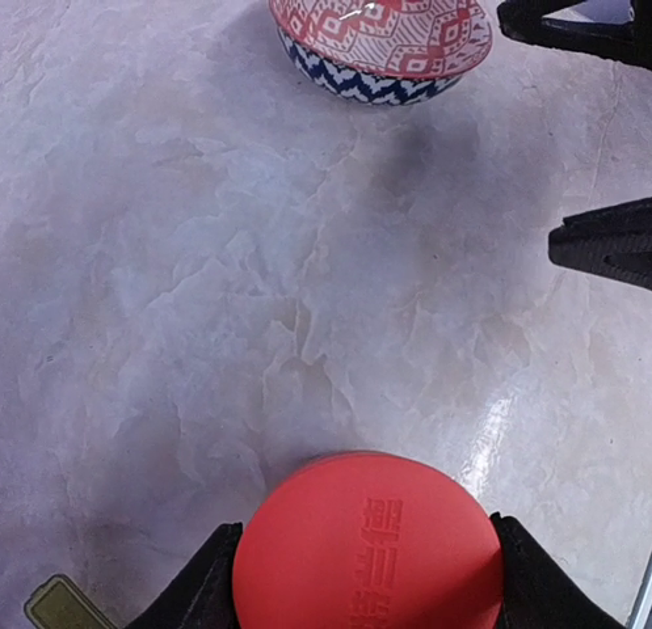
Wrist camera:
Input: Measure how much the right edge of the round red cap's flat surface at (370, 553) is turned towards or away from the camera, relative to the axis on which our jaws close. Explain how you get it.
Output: Normal (right, down, forward): [0.02, -0.34, -0.94]
Line between the fingertips: [1.00, -0.02, -0.08]
Result: away from the camera by 6°
